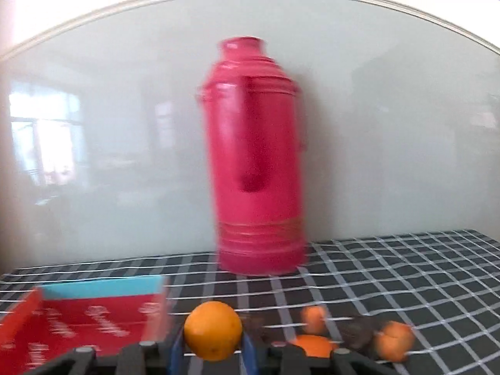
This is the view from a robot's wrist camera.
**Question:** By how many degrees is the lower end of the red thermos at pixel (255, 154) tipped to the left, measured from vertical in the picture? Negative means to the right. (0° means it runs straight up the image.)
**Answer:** -6

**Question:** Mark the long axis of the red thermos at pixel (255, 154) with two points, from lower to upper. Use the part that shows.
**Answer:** (264, 276) and (239, 36)

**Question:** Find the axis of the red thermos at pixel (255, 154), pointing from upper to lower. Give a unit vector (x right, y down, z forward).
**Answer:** [0.09, 0.98, 0.16]

